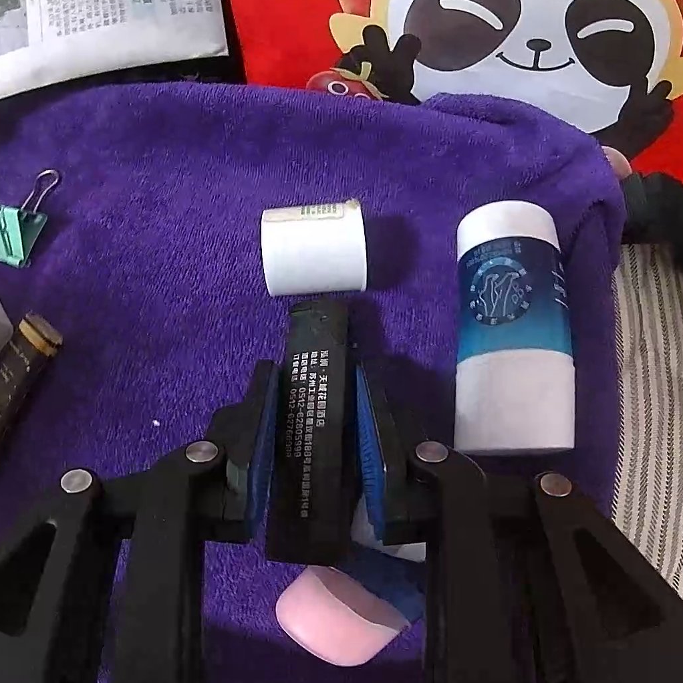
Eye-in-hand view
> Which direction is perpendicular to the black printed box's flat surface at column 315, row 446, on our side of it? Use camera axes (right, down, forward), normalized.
x=-0.12, y=-0.36, z=-0.93
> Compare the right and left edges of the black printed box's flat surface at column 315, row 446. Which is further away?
the left edge
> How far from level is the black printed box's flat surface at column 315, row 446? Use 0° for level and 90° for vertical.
10 degrees
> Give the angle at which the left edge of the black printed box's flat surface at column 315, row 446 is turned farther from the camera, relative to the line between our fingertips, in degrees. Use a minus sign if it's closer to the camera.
10
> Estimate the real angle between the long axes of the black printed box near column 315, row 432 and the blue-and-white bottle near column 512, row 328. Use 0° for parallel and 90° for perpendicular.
7 degrees
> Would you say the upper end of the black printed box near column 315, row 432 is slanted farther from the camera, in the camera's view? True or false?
true
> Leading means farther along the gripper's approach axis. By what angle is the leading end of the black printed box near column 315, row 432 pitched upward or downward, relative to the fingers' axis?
44 degrees upward
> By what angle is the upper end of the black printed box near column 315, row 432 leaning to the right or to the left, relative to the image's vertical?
2 degrees to the right
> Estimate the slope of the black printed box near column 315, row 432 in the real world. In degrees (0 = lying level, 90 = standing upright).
4 degrees
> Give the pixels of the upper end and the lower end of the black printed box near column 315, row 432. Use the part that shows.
column 319, row 298 and column 311, row 565
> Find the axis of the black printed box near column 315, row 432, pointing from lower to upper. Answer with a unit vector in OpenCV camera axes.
x=0.00, y=-0.94, z=0.35
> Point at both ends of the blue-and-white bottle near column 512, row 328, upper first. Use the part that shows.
column 500, row 201 and column 512, row 455
